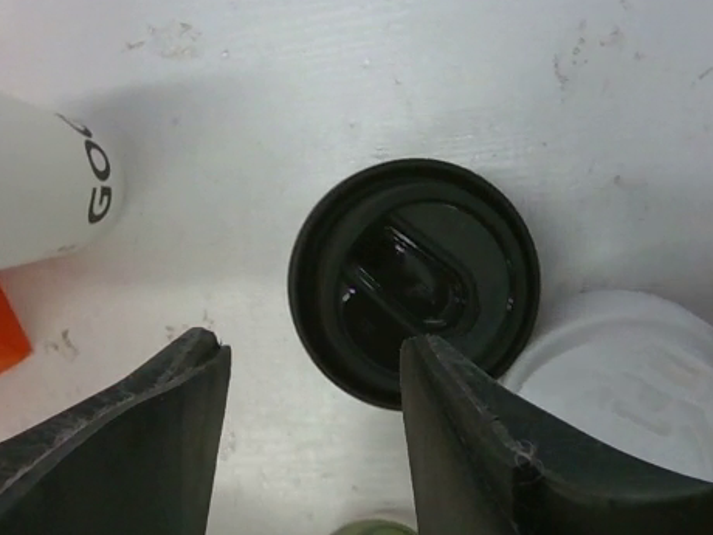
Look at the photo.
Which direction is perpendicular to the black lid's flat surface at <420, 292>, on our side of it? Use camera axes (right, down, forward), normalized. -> (0.09, 0.09, -0.99)
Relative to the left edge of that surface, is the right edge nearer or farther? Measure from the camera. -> farther
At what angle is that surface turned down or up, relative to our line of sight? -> down by 8°
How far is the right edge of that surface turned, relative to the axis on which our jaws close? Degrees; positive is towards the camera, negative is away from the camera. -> -2
